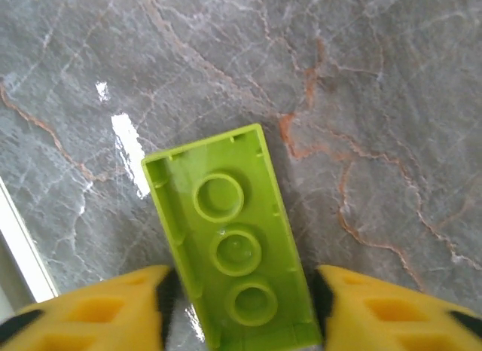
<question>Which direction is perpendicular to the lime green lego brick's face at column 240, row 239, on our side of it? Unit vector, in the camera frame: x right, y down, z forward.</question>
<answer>x=-0.04, y=0.19, z=-0.98</answer>
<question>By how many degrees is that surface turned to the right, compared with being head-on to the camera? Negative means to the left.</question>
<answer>-3</answer>
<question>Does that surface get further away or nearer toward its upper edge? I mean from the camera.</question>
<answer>nearer</answer>
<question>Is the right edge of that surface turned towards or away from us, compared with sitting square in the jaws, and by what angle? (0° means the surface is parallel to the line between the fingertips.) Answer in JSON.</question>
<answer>{"direction": "towards", "degrees": 2}</answer>
